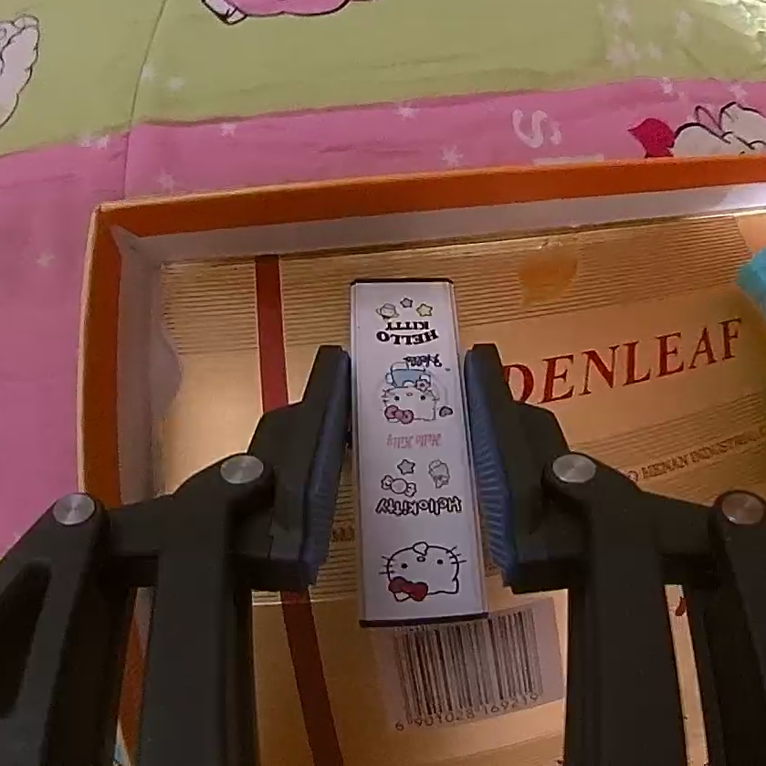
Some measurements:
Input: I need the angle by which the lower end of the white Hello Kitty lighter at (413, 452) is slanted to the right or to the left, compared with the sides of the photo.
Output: Right by 3 deg
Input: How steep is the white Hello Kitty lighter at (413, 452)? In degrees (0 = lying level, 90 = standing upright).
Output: 6 deg
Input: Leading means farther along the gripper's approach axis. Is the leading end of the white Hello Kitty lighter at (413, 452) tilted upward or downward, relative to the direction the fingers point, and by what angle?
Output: Up by 39 deg
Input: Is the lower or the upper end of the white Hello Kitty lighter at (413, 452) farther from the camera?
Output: Upper
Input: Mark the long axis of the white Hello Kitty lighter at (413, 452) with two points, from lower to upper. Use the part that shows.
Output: (423, 625) and (404, 277)
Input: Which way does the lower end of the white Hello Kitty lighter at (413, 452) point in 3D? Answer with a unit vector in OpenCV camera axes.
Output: x=0.03, y=0.95, z=-0.32
